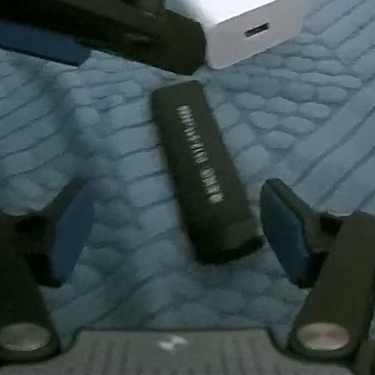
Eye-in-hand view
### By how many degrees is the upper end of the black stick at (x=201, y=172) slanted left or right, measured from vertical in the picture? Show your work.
Ends: upper (x=169, y=83); lower (x=233, y=260)
Result: Left by 20°.

